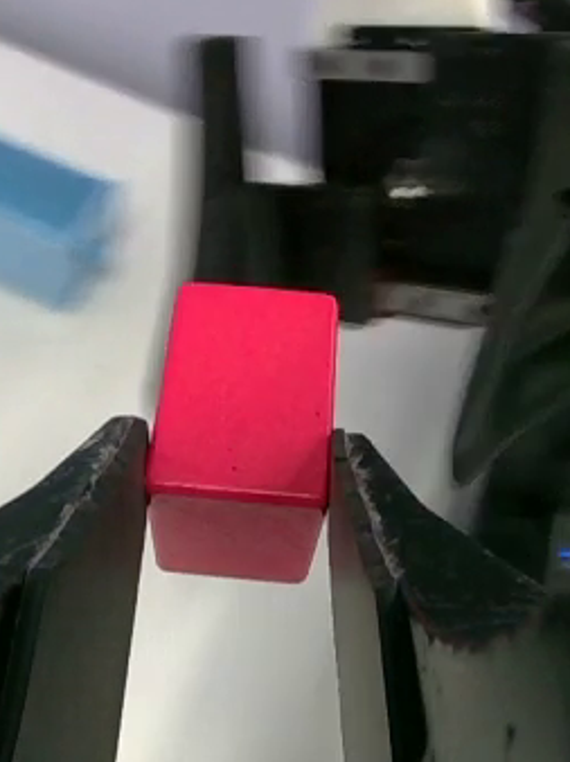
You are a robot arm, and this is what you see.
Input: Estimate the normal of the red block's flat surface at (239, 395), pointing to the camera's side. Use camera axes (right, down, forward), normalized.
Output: [0.07, -0.47, -0.88]
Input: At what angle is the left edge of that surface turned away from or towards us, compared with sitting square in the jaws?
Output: 4 degrees towards
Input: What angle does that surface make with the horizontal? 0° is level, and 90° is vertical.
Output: 10 degrees
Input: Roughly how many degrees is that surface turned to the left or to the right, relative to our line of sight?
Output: 2 degrees right
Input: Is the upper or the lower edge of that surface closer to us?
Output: Lower
